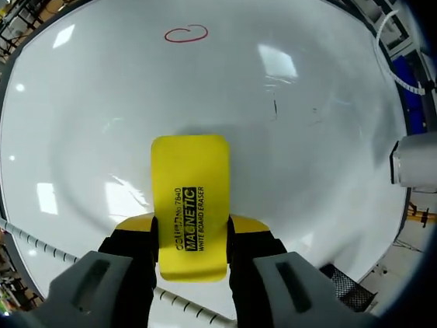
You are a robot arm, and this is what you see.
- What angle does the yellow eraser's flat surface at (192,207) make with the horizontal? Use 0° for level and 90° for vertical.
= 5°
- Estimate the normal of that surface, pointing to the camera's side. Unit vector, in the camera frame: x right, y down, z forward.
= [0.16, -0.05, -0.99]
